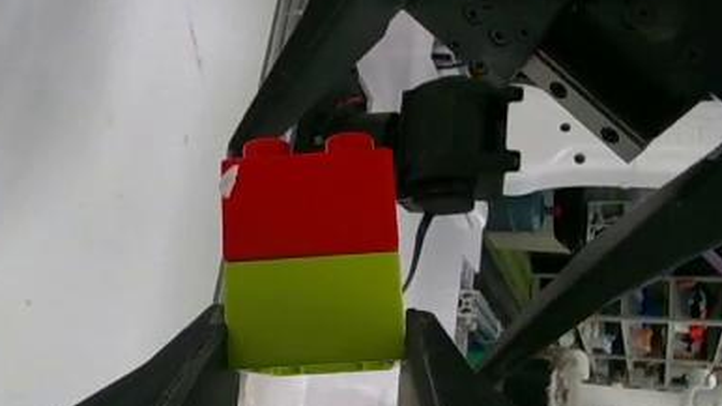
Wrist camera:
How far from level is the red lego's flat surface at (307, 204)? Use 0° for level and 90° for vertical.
68 degrees
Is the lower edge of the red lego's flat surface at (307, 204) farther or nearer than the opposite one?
nearer
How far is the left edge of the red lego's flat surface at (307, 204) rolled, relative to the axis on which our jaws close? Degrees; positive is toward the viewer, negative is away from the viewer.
-2
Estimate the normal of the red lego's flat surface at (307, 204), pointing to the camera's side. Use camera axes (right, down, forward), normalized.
[0.01, -0.27, -0.96]
